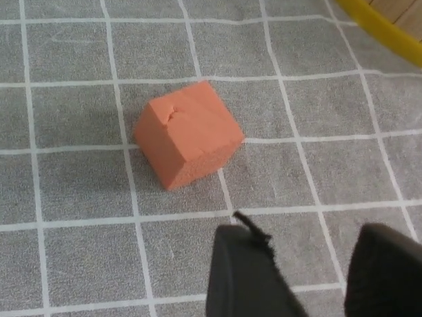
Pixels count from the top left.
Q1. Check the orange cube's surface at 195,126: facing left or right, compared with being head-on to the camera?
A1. right

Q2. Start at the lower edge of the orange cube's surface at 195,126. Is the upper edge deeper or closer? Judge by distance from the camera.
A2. deeper

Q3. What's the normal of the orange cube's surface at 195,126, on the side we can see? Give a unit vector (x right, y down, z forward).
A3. (0.31, -0.43, -0.85)

